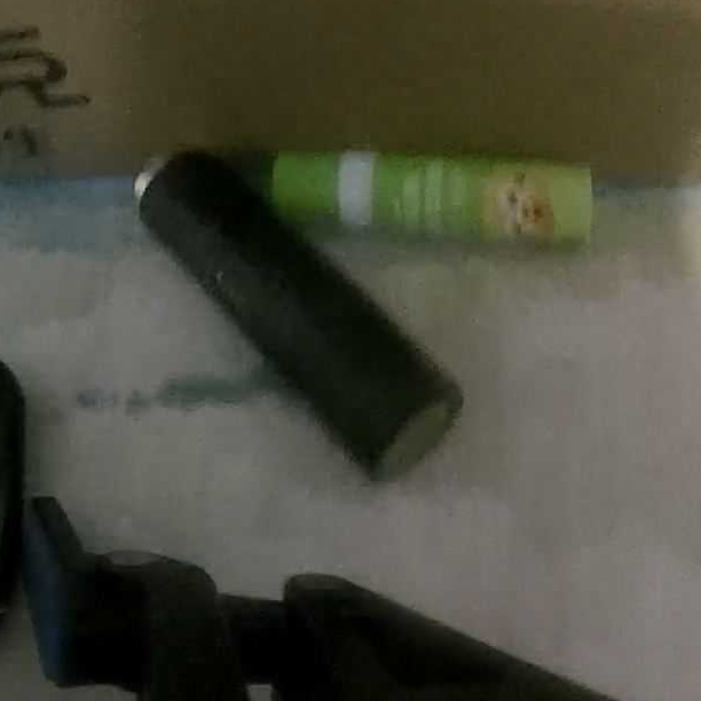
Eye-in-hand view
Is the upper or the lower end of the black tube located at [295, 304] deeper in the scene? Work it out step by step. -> Ends: upper [152, 163]; lower [430, 450]
Axis, lower to upper (right, down, forward): [-0.65, -0.66, 0.38]
Result: Upper
